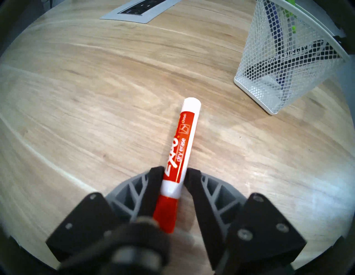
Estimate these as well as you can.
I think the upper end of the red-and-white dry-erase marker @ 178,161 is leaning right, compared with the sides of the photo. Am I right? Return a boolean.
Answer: true
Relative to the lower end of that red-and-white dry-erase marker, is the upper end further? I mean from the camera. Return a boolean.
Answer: true
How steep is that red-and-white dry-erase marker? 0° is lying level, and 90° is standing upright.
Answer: 7°
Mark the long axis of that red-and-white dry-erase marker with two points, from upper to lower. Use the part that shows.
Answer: 193,97 and 160,231
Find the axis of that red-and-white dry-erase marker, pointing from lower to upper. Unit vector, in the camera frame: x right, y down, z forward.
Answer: (0.24, -0.92, 0.31)
